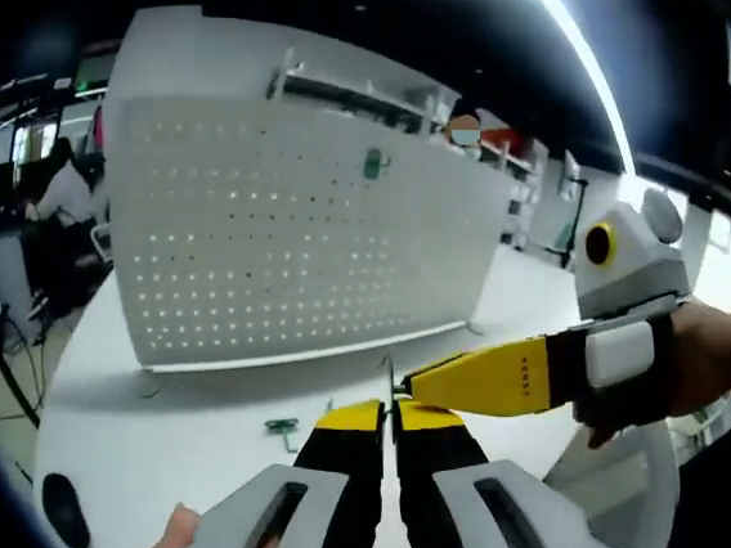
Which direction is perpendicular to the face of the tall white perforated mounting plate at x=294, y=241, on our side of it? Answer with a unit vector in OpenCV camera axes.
[0.48, 0.39, -0.79]

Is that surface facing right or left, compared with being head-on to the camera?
Right.

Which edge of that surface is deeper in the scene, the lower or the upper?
The lower edge.

